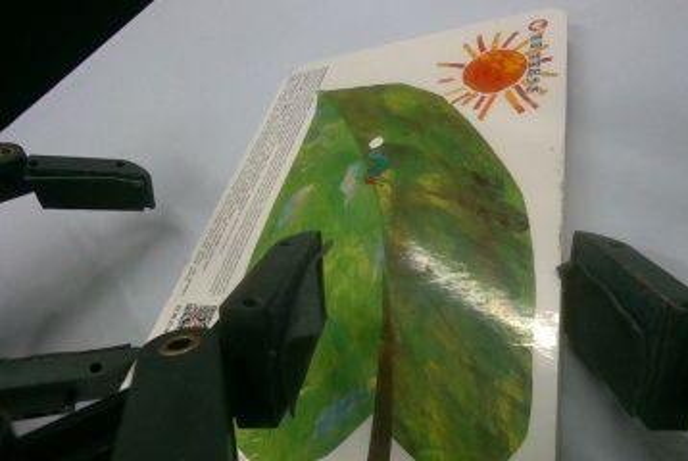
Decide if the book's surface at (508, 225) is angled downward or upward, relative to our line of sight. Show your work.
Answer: Normal (right, down, forward): [-0.46, -0.51, -0.73]
Result: Upward.
